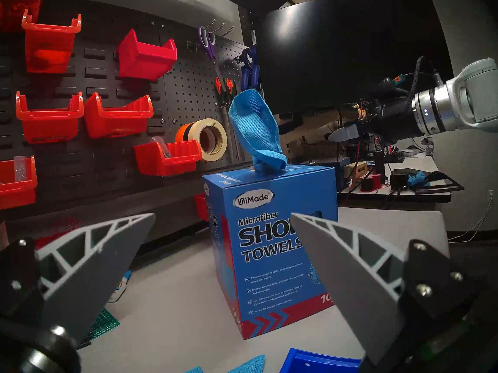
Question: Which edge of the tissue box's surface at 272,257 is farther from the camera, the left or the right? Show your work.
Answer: Normal (right, down, forward): x=0.34, y=0.13, z=-0.93
Result: Right.

